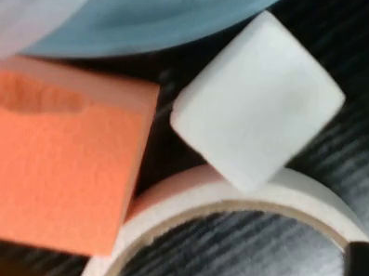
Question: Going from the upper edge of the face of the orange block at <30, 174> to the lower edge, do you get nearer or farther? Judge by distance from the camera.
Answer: Farther

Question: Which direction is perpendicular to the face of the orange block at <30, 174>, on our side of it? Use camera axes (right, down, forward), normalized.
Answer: (-0.02, 0.21, -0.98)

